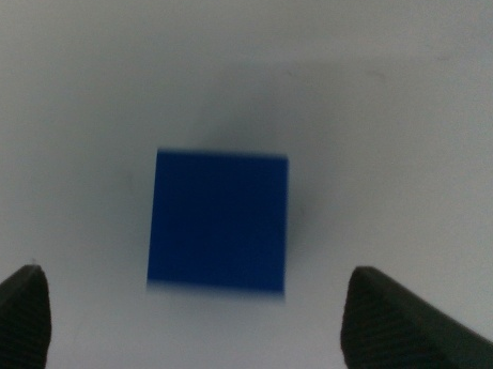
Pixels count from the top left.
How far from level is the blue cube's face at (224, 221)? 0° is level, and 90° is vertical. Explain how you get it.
Normal (right, down, forward): (0.03, -0.17, -0.98)
Up: (0.06, -0.11, -0.99)
Result: 4 degrees
